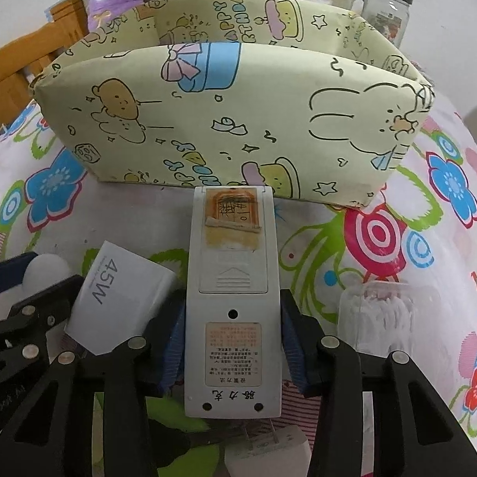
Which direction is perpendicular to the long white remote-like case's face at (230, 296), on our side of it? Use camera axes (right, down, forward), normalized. (-0.02, -0.40, -0.92)
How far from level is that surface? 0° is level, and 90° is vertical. 0 degrees.
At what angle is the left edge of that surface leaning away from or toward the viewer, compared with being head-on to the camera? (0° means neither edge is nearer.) Away by 3 degrees.
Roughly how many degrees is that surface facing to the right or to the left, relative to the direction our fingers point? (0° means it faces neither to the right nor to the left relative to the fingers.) Left by 3 degrees.
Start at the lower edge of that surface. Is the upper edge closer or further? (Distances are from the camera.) Further.
